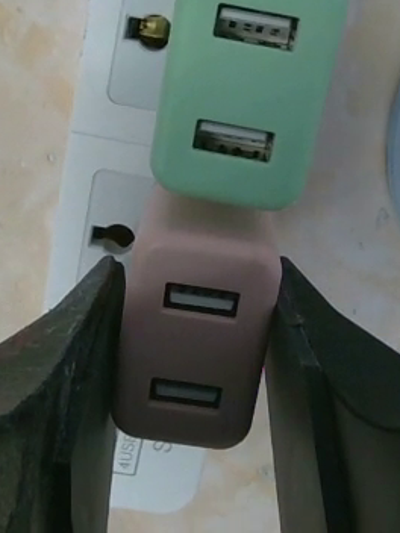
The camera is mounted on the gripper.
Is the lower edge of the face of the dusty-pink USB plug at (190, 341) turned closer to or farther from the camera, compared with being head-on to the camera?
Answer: Farther
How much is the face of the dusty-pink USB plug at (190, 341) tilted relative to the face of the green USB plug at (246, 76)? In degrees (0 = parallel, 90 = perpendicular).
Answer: 2 deg
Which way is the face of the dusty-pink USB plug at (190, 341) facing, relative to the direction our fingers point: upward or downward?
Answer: Up
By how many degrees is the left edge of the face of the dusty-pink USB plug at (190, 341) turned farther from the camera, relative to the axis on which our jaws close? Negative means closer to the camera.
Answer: 2
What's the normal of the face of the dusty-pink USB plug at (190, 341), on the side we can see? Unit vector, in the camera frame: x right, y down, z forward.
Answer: [-0.05, 0.38, -0.92]
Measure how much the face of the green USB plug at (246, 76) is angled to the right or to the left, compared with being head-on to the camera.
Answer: 0 deg
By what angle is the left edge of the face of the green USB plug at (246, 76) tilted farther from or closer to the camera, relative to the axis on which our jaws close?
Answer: 3 deg farther
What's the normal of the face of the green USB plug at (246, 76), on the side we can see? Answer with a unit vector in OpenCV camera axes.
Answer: [-0.06, 0.41, -0.91]
